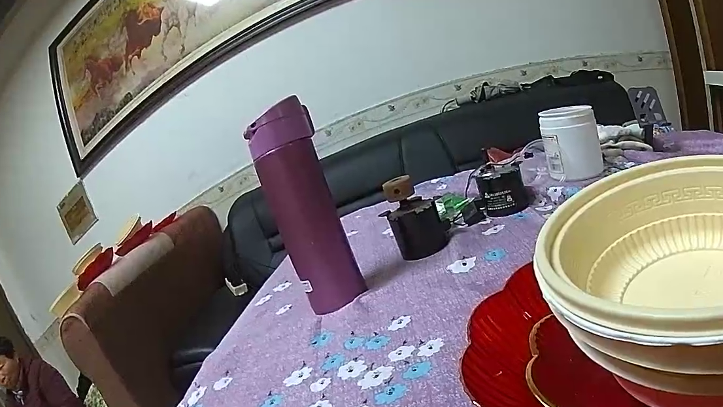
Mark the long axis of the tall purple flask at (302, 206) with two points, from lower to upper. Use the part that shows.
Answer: (343, 306) and (269, 104)
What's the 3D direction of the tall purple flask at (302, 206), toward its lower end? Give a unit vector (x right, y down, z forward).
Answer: [0.35, 0.94, 0.04]
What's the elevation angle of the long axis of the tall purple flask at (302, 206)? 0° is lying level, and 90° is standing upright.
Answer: 83 deg
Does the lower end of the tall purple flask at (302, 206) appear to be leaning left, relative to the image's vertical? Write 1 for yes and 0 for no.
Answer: 0
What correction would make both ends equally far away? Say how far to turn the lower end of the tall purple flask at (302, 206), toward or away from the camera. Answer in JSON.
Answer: {"turn": "none", "degrees": 0}
